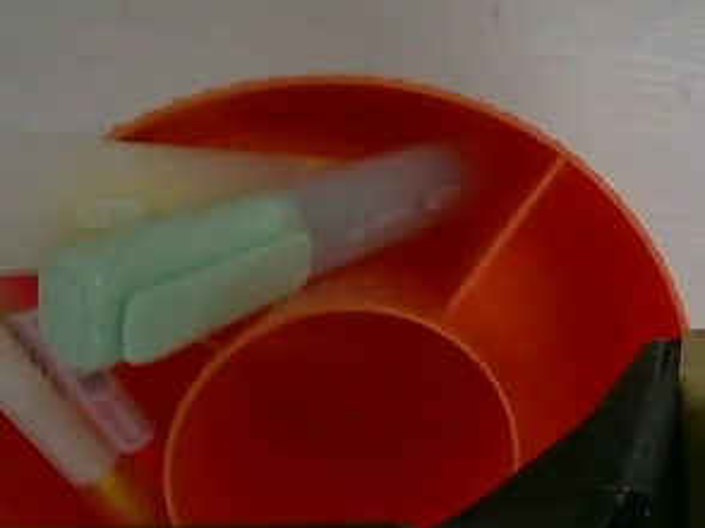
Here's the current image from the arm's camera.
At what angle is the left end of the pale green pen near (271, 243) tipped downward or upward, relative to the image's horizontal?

Down by 22°.

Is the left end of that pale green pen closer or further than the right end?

Closer.

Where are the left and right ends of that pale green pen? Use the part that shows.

(42, 336) and (463, 165)

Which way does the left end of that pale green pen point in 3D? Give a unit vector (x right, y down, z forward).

(-0.71, 0.36, -0.61)

